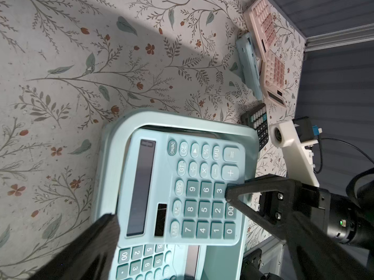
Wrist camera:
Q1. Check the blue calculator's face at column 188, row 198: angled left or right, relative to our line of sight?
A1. Right.

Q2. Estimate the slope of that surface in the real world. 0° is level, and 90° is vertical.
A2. 23 deg.

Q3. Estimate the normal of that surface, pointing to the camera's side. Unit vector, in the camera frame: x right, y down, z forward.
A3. (0.24, 0.07, -0.97)

